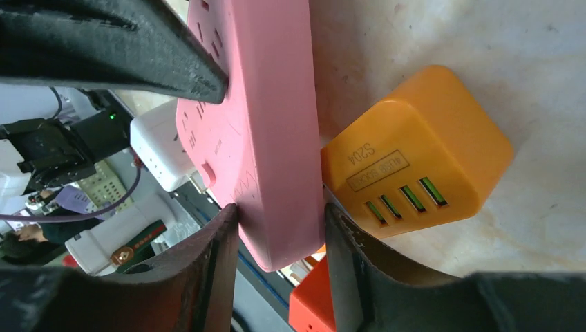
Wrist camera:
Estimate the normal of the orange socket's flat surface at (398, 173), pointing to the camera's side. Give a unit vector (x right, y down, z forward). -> x=-0.69, y=0.49, z=-0.54
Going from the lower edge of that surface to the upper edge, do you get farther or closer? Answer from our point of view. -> closer
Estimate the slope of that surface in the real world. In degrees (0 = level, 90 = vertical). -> 2 deg
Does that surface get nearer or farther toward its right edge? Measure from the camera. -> nearer
